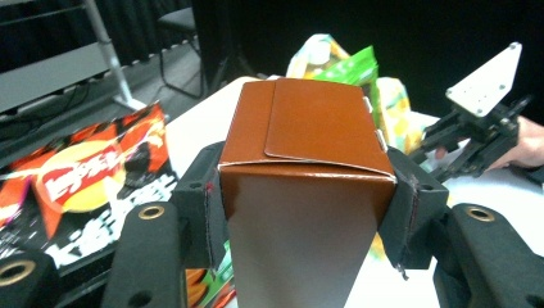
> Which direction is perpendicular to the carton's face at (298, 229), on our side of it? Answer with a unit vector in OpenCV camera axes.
x=-0.05, y=0.58, z=-0.81
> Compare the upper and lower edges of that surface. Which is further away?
the lower edge
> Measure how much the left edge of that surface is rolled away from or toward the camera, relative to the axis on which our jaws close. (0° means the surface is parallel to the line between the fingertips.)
3 degrees away from the camera
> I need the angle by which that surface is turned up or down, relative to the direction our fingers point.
17 degrees down
